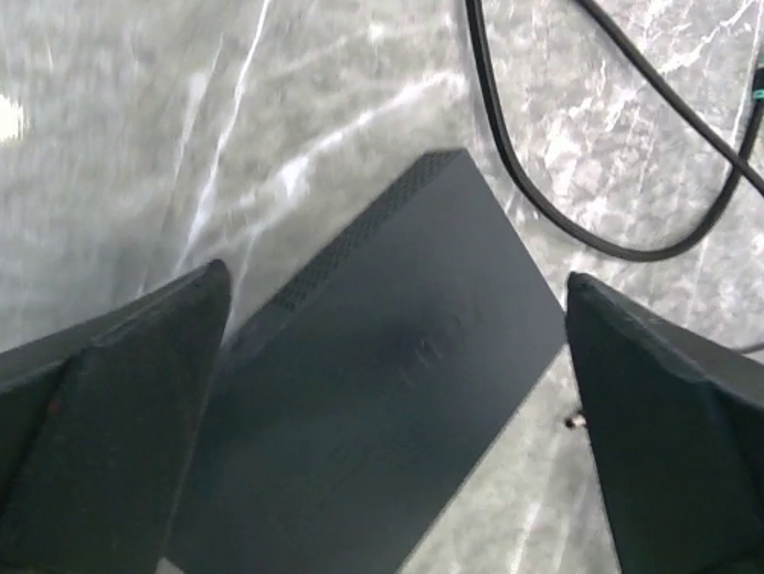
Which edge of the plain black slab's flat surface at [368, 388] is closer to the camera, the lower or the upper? Upper
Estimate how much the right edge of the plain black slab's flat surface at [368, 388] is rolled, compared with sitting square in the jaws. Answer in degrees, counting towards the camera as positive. -35
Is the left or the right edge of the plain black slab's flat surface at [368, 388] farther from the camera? Right
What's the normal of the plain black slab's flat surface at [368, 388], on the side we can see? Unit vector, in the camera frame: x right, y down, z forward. (0.51, 0.11, -0.85)
